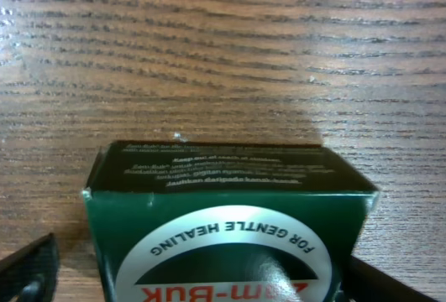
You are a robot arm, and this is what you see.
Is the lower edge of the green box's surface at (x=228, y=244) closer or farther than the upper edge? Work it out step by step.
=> Normal (right, down, forward): x=0.17, y=0.38, z=-0.91
Result: farther
